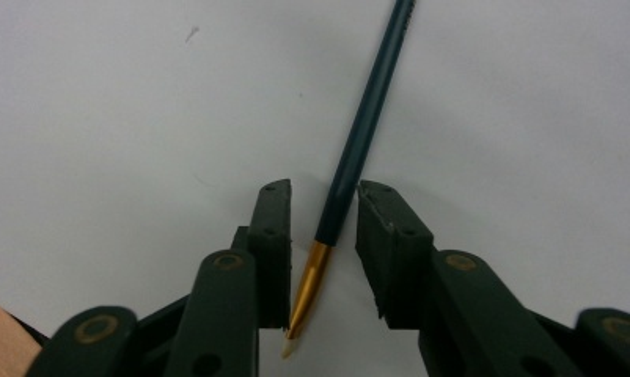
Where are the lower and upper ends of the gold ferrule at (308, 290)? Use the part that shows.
(291, 339) and (323, 243)
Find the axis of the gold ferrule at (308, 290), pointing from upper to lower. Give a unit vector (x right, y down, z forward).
(-0.30, 0.94, 0.15)
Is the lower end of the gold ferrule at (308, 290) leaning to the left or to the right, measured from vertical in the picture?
To the left
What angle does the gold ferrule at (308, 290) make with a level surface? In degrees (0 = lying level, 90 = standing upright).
2°
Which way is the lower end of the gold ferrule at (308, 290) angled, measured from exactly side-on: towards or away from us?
Away from us
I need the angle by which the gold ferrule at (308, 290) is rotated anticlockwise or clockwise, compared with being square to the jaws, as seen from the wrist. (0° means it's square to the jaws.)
Clockwise by 17°
